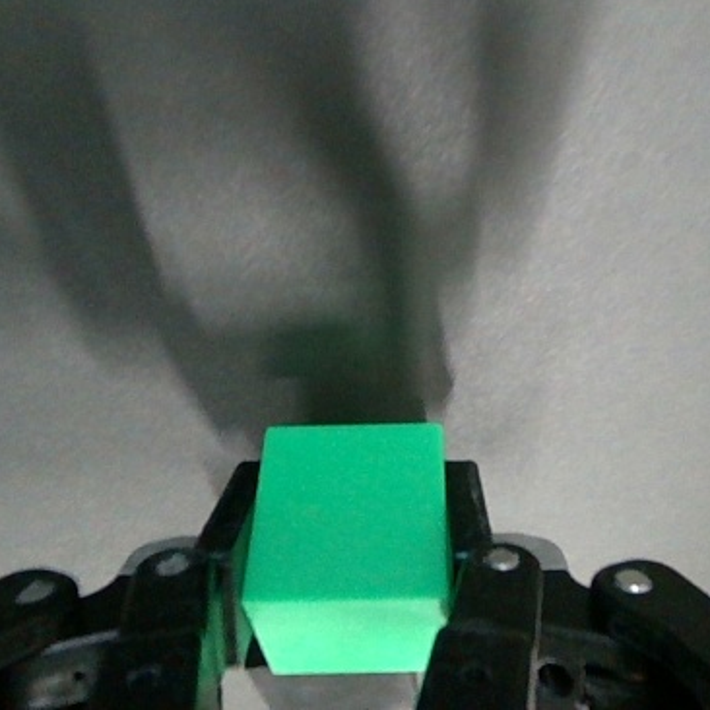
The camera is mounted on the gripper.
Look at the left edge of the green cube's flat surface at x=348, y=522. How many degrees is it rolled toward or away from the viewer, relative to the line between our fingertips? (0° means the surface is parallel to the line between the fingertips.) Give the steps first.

Normal (right, down, forward): (-0.03, -0.62, -0.78)
Line between the fingertips: (1.00, -0.01, -0.07)
Result: toward the viewer by 2 deg

